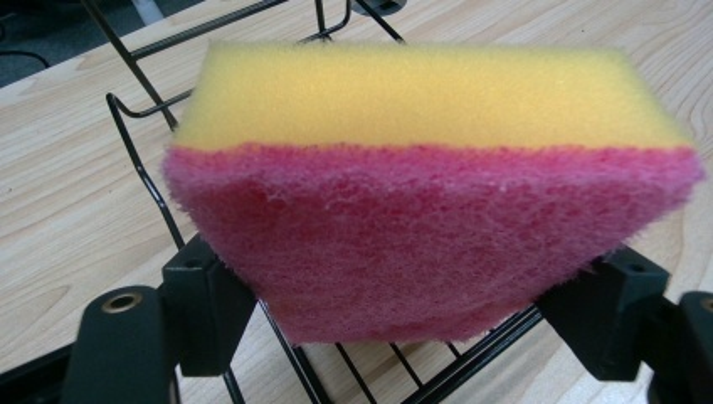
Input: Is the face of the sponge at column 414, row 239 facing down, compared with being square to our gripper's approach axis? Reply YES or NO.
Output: YES
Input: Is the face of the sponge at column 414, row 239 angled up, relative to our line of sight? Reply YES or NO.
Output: NO
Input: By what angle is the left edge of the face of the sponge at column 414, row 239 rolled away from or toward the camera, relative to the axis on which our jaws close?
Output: 1 degree toward the camera.
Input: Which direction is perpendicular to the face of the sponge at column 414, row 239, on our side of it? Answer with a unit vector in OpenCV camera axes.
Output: [0.02, 0.86, -0.51]
